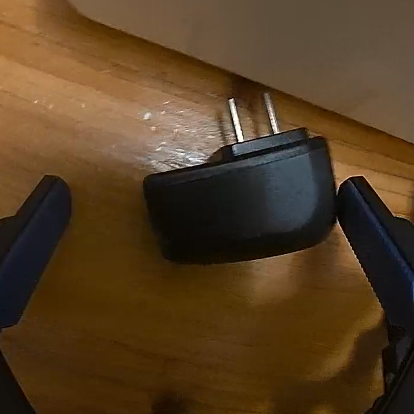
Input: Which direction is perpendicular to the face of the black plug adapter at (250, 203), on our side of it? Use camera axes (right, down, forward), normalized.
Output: (0.12, 0.11, -0.99)
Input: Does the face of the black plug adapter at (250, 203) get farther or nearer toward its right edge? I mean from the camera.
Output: farther
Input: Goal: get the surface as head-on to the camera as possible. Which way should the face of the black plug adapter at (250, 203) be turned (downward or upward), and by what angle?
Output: turn it 6° upward
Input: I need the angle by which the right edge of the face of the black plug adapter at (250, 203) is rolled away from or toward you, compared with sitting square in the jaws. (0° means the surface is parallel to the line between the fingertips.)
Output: 5° away from me
